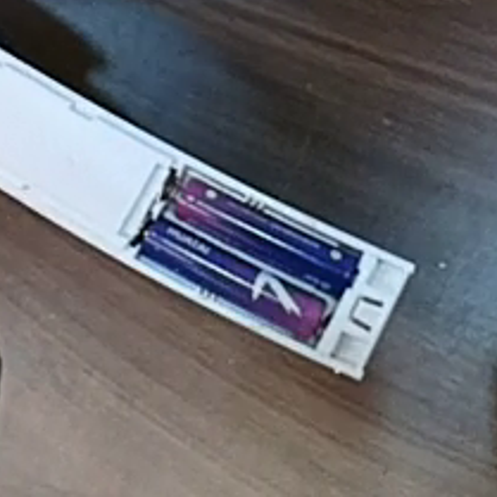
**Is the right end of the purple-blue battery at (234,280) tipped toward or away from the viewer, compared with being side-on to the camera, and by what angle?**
2° toward

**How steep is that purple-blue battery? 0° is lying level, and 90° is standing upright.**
12°

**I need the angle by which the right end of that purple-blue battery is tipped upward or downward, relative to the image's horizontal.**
27° down

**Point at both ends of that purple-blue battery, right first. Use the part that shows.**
(326,324) and (144,233)

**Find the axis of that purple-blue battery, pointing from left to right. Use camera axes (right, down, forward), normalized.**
x=0.89, y=0.45, z=-0.04

